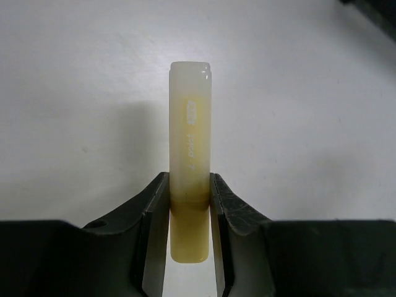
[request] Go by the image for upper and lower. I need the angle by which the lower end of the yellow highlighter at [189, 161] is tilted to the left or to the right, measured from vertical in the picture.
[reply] 0°
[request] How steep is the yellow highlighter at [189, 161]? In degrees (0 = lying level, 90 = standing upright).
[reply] 2°
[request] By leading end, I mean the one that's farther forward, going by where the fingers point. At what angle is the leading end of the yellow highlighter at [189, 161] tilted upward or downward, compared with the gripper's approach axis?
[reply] 42° up
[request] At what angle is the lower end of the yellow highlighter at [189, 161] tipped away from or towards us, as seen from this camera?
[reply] 5° away
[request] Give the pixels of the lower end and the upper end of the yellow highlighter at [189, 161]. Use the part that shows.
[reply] [190, 262] and [188, 62]
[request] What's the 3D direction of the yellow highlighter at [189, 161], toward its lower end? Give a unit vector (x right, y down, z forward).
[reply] [0.01, 1.00, 0.03]
